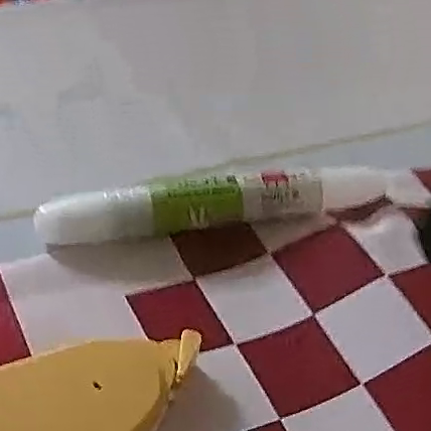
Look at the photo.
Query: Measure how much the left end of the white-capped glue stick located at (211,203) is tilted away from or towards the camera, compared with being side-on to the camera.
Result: towards the camera by 17°
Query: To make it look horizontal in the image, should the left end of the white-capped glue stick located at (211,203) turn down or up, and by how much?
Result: turn it up by 7°
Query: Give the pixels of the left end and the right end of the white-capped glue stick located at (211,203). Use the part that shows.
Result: (34,225) and (388,183)
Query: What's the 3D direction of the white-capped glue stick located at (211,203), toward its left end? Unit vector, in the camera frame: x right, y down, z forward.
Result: [-0.95, 0.12, -0.28]
